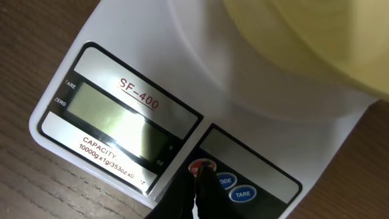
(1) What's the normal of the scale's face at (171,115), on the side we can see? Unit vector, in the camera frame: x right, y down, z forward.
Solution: (0.05, 0.18, -0.98)
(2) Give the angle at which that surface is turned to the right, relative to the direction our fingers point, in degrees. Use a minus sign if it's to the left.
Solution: 4
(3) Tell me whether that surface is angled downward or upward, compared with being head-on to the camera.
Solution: downward
